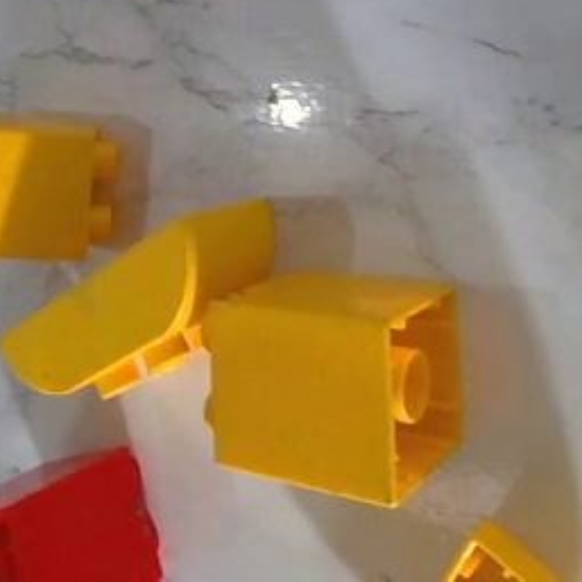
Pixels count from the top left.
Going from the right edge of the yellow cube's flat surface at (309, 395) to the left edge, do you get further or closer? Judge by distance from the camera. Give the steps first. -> Normal (right, down, forward): x=-0.53, y=0.19, z=-0.83
Result: further
